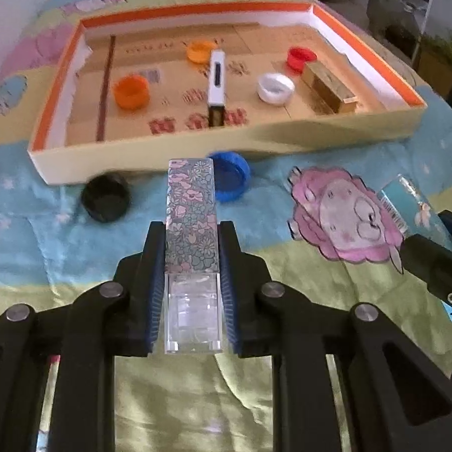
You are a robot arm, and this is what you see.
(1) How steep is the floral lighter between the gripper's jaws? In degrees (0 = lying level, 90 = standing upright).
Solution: 11 degrees
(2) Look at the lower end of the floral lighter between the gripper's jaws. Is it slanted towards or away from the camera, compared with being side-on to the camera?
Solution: Towards
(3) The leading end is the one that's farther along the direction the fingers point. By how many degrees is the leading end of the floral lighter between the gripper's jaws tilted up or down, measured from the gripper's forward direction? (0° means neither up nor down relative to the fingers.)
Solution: 42 degrees up
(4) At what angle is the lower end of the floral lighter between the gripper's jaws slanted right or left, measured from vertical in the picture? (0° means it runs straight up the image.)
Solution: 1 degree right
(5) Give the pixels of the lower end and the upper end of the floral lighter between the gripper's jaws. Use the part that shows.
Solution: 193,353 and 190,158
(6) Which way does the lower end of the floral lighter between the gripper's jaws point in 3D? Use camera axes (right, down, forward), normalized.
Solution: (0.06, 0.94, -0.32)
